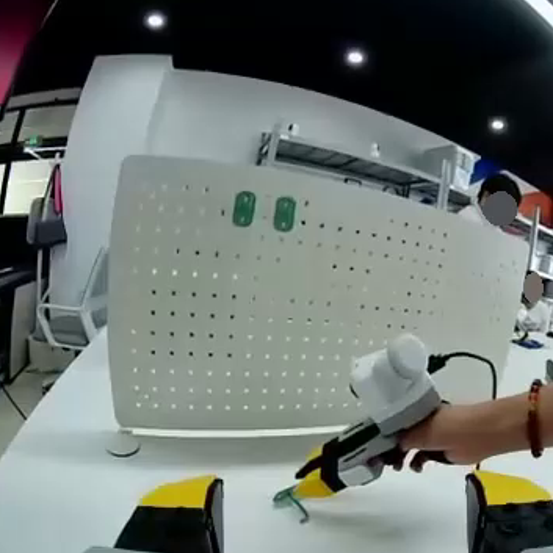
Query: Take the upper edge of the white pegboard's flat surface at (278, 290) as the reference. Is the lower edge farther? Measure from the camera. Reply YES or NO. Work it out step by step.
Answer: Normal (right, down, forward): (0.21, 0.12, -0.97)
Result: YES
